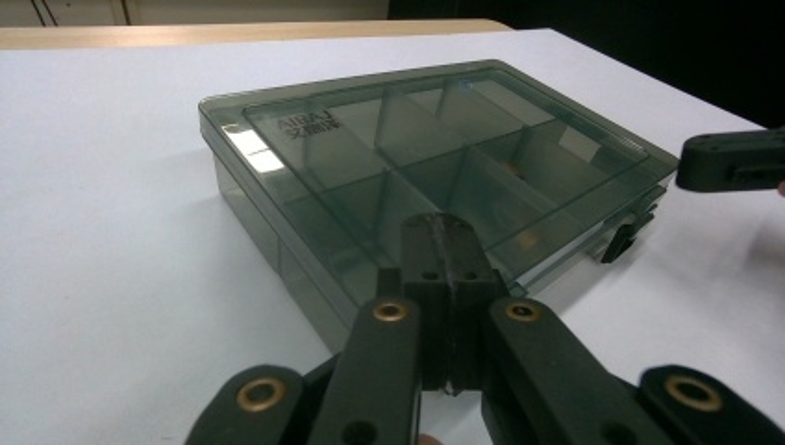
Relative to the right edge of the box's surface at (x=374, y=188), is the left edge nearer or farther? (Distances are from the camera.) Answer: Nearer
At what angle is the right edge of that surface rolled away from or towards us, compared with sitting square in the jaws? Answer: 10 deg away
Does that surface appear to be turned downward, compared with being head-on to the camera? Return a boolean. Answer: False
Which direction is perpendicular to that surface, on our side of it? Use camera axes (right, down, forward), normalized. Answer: [0.18, -0.74, -0.64]
